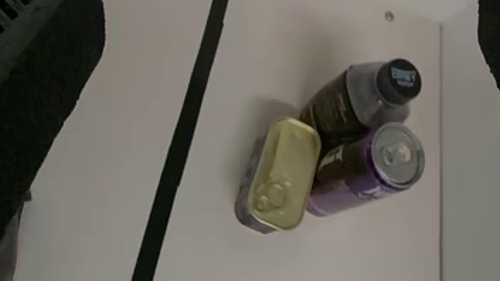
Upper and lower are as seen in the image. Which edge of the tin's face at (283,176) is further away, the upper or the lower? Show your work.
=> Normal (right, down, forward): (0.32, -0.21, -0.92)
Result: upper
